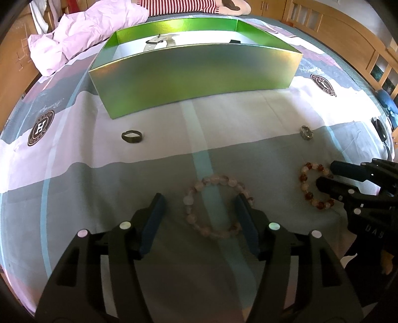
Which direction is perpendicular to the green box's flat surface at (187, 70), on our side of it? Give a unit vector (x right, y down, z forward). [0.31, 0.85, -0.43]
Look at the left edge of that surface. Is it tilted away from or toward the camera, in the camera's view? toward
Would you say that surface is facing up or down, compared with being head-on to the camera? down
